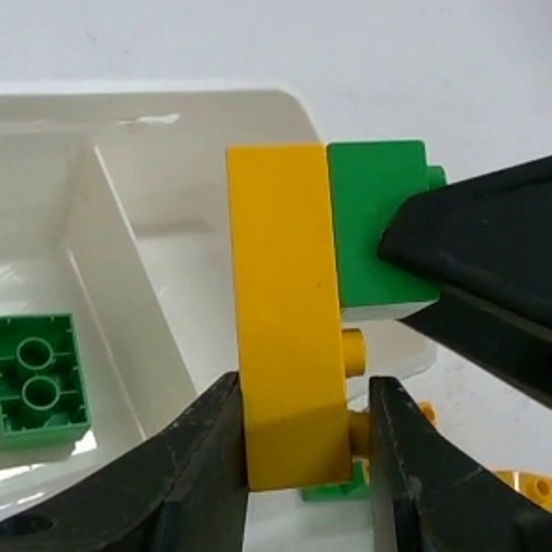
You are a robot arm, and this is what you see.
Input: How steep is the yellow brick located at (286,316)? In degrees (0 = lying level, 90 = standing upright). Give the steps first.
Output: Ends: lower (300,487); upper (273,145)
Axis, upper to lower (right, down, forward): x=0.07, y=0.97, z=-0.24
Up: x=0.41, y=-0.51, z=-0.76
Result: 17°
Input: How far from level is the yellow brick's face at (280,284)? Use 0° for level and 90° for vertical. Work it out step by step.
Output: Normal (right, down, forward): x=0.04, y=-0.25, z=-0.97
Up: x=0.41, y=-0.51, z=-0.76
Result: 29°
